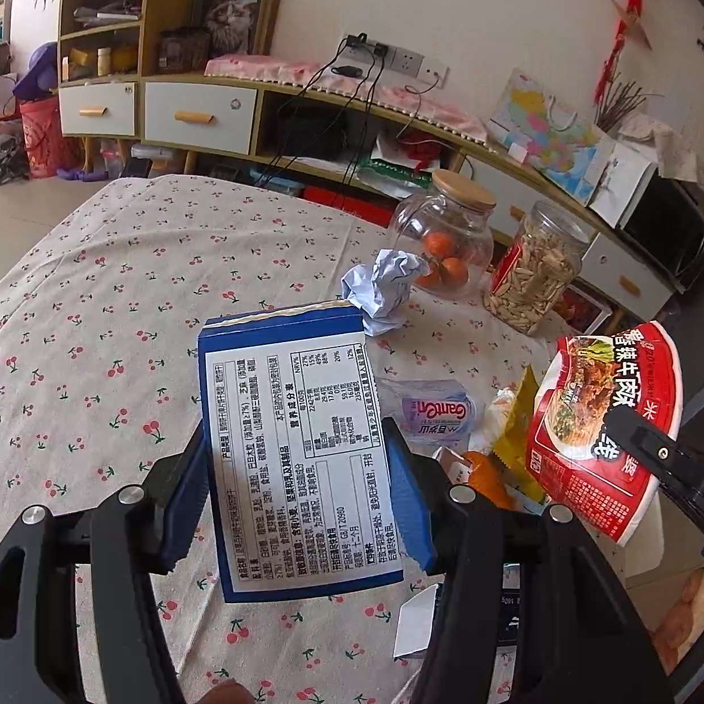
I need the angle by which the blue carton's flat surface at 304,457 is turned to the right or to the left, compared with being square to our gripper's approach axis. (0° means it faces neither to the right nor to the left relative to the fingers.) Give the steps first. Normal (right, down, forward): (0.12, -0.35, -0.93)
Fingers: (-0.16, -0.30, 0.94)
Result: 2° left
